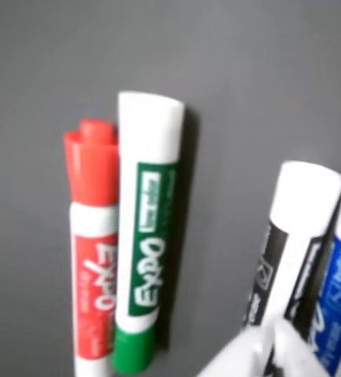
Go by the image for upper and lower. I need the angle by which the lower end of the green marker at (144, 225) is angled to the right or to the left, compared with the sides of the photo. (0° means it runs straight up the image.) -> 4 deg left
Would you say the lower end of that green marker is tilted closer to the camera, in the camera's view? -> no
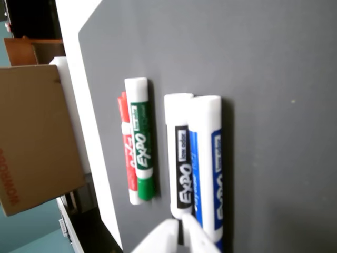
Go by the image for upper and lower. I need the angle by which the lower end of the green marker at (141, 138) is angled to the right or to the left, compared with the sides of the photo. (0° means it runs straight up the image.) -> 6 deg right
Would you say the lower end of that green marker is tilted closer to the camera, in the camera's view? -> no
